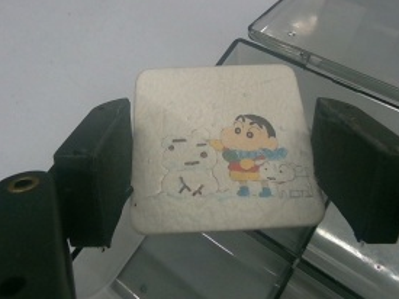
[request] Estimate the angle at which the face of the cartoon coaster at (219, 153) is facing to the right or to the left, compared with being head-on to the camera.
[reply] 5 deg right
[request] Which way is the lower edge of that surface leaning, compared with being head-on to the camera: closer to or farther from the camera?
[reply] Closer
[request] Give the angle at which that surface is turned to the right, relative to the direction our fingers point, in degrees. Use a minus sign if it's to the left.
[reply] 1
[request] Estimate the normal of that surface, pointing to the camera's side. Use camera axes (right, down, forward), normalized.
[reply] x=0.02, y=-0.34, z=-0.94
